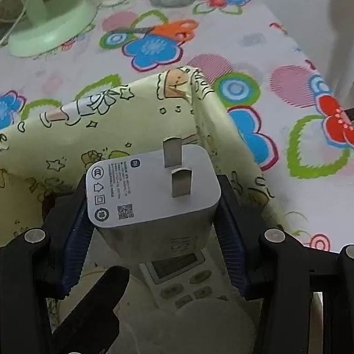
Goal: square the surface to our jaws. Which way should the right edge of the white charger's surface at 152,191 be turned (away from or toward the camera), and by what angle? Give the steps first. Normal (right, down, forward): x=-0.01, y=-0.45, z=-0.89
Line between the fingertips: x=1.00, y=-0.01, z=0.08
Result: turn it away from the camera by 5 deg
